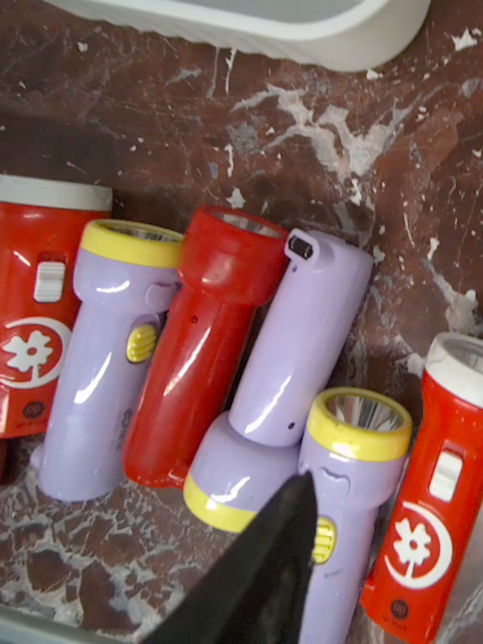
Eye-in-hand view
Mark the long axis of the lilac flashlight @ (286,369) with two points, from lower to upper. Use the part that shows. (211,525) and (346,242)
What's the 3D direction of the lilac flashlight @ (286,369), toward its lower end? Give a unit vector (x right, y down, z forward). x=-0.40, y=0.88, z=0.26
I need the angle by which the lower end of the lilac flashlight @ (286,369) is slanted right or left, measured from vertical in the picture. Left by 25 degrees.
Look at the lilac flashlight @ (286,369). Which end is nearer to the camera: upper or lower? The upper end.
